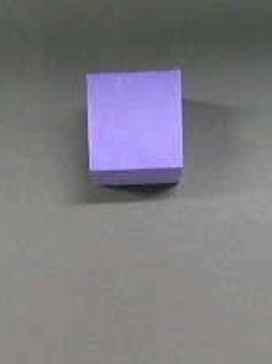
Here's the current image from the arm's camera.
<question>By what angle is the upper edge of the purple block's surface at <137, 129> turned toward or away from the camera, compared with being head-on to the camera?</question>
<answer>11 degrees away</answer>
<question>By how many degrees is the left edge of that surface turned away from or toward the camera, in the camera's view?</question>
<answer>5 degrees away</answer>
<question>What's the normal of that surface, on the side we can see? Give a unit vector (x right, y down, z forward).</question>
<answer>(-0.09, -0.13, -0.99)</answer>
